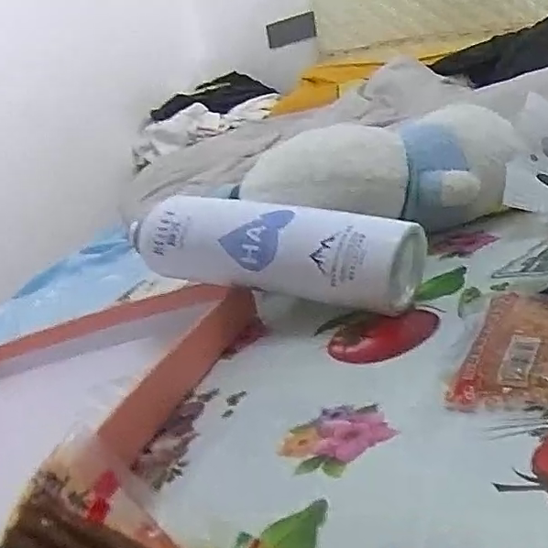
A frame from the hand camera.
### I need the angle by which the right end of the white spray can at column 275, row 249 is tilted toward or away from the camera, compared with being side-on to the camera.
Toward the camera by 34 deg.

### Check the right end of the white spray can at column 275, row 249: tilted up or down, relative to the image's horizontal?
Down.

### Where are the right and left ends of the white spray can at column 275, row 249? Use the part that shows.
column 421, row 278 and column 131, row 229

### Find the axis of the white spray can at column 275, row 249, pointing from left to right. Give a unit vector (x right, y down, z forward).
(0.83, 0.19, -0.53)

